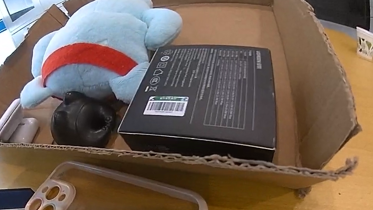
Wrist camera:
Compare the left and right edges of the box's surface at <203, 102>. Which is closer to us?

right

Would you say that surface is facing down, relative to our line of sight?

nope

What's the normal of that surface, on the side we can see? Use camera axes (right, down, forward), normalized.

x=-0.18, y=-0.66, z=-0.72

